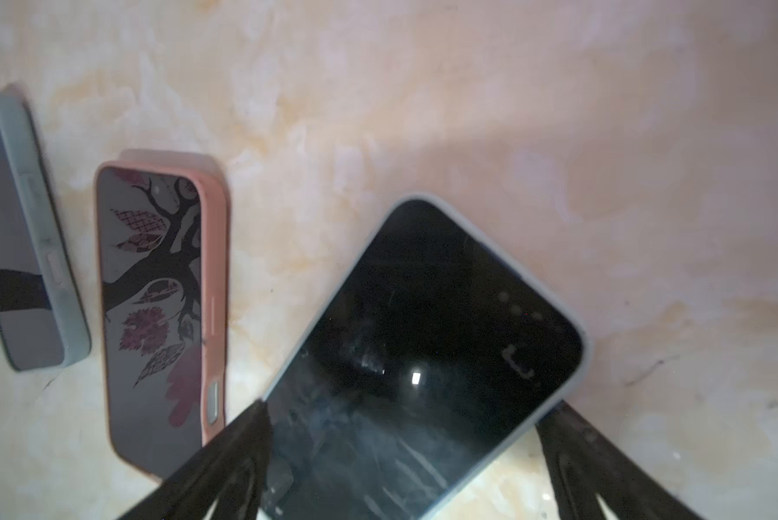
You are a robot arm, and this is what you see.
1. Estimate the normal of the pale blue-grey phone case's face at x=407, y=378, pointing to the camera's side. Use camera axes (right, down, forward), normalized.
(-0.36, 0.14, -0.92)
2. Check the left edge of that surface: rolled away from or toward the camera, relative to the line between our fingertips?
Away
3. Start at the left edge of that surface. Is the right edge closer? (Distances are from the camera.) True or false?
True
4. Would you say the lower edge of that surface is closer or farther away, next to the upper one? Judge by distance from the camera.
Farther away
